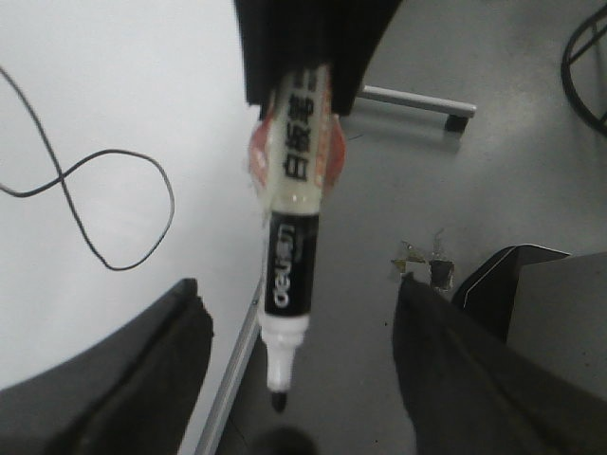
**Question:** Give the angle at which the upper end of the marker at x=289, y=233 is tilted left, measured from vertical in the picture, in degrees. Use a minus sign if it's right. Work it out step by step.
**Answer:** Ends: upper x=301, y=63; lower x=277, y=411
Result: -4

